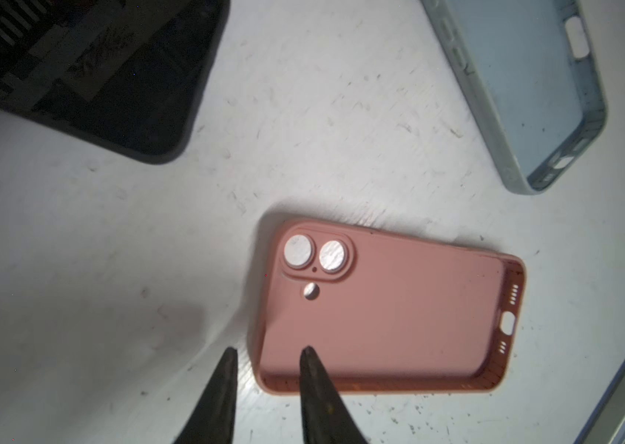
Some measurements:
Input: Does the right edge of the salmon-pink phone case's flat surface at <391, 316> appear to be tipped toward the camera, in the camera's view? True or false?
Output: False.
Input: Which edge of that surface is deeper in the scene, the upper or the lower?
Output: Lower.
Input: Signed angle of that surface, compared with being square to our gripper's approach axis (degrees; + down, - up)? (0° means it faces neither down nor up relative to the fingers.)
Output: -21
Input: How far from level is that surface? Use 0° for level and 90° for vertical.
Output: 1°.
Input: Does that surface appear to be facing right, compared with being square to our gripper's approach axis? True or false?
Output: True.
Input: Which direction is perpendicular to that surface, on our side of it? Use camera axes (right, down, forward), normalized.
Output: x=0.39, y=0.12, z=-0.91
